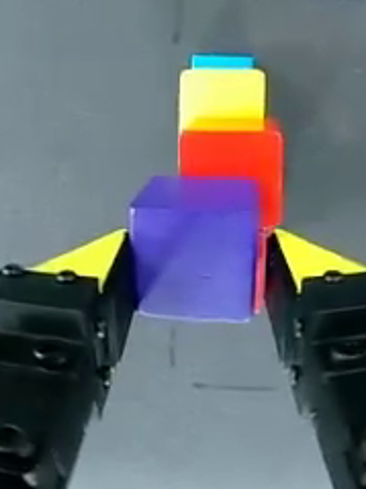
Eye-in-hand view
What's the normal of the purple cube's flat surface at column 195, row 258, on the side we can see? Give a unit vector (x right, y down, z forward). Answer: [-0.10, 0.43, -0.90]
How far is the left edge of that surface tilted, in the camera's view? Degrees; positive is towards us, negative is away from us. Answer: -5
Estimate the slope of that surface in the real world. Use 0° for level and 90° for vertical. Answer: 4°
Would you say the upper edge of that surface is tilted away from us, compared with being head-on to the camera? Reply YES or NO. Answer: NO
